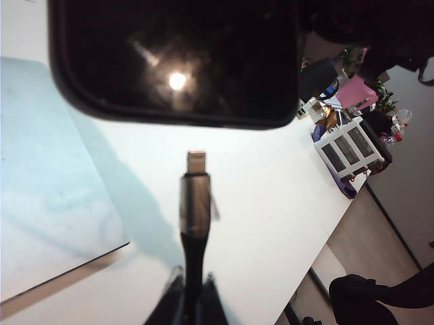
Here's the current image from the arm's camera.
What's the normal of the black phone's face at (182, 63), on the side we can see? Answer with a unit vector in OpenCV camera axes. [0.54, -0.04, -0.84]
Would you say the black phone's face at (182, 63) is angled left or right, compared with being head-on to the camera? right
